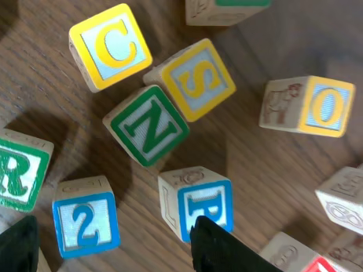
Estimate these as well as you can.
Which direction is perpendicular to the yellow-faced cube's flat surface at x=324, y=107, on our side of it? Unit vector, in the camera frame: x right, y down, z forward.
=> x=0.38, y=0.12, z=-0.92
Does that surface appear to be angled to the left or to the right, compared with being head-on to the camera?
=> right
